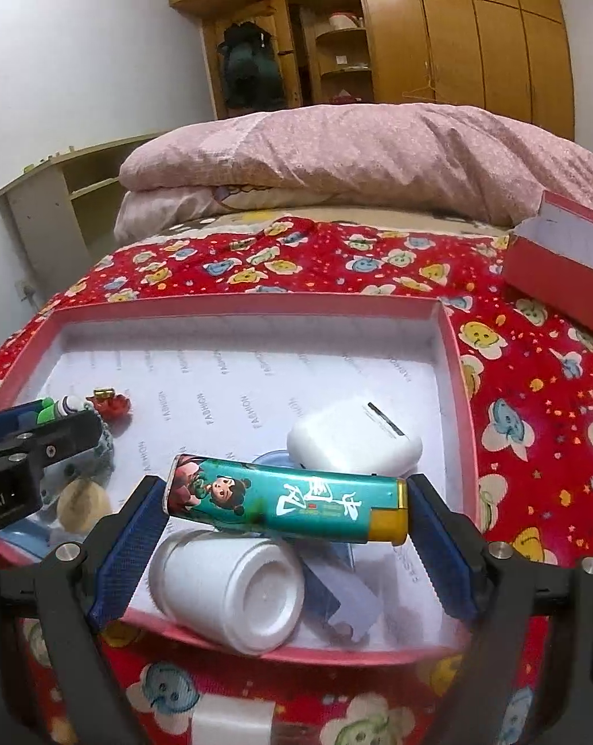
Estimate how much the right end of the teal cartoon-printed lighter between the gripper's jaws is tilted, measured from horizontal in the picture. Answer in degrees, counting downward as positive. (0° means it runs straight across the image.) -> 8
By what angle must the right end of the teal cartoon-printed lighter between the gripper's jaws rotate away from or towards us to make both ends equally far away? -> Turn it away from us by 3 degrees
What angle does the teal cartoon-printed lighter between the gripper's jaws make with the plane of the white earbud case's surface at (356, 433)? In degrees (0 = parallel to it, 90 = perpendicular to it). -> 9 degrees
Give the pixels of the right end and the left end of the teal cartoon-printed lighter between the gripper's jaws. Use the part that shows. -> (411, 515) and (167, 480)
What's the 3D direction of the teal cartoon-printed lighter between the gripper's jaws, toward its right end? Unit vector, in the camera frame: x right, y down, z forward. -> (0.99, 0.12, -0.07)
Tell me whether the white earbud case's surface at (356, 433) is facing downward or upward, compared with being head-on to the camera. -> Upward
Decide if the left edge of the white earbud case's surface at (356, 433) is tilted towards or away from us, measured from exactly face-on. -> Towards us
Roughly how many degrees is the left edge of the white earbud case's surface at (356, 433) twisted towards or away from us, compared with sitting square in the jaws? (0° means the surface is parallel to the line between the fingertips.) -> Towards us by 10 degrees
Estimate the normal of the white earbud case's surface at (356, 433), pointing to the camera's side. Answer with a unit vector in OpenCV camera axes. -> (0.20, -0.73, -0.65)
